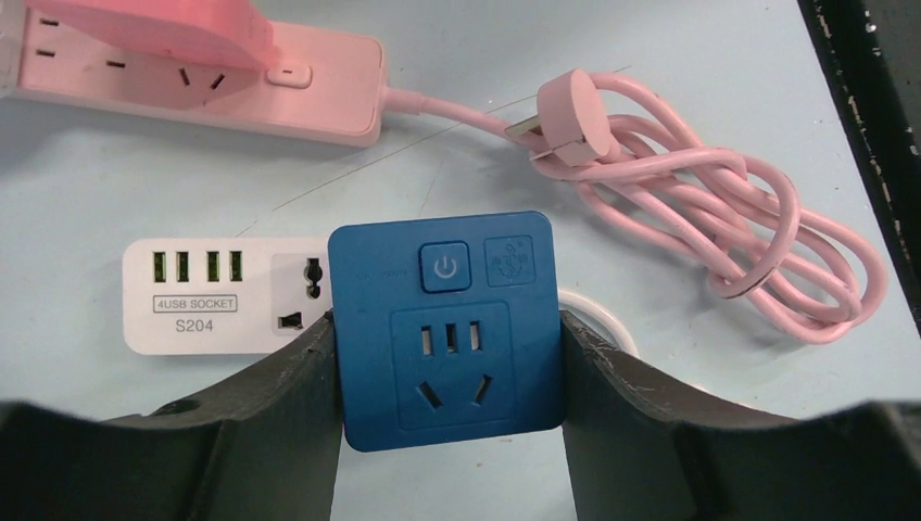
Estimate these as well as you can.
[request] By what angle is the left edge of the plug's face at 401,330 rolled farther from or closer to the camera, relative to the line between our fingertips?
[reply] 5° closer to the camera
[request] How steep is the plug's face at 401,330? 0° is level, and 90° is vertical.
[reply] 3°
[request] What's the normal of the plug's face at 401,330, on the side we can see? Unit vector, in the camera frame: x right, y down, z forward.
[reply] x=0.08, y=-0.04, z=-1.00
